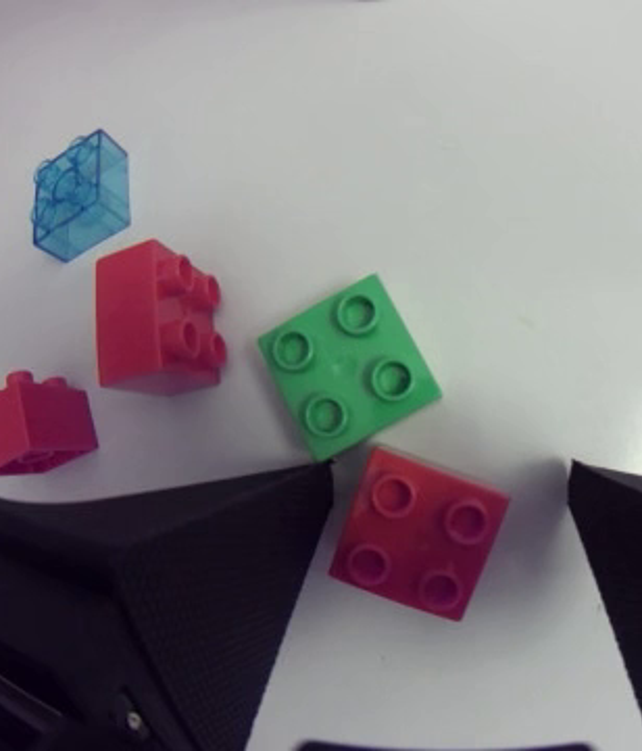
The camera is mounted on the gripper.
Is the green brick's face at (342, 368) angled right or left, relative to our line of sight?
Left.
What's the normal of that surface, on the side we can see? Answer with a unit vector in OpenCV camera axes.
x=-0.26, y=-0.09, z=-0.96
